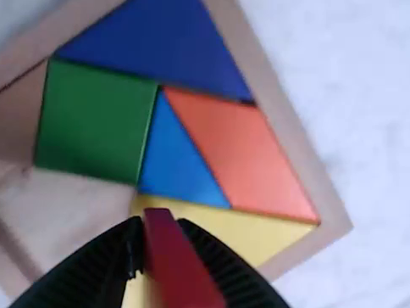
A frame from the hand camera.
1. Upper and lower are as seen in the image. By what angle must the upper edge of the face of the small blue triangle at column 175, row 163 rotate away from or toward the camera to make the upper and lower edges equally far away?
Turn it 14 degrees away from the camera
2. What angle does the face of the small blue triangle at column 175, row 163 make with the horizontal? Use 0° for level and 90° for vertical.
2 degrees
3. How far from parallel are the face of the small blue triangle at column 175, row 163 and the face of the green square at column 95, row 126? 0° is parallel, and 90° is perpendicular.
1 degree
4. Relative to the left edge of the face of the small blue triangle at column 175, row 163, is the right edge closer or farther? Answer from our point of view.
Farther
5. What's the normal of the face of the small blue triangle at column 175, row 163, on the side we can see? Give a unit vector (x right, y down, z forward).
[0.28, 0.21, -0.94]
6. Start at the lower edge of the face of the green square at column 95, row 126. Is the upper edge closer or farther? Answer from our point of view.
Closer
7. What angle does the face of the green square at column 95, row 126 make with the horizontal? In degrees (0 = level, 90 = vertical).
2 degrees
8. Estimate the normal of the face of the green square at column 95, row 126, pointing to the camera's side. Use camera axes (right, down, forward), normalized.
[0.26, 0.21, -0.94]
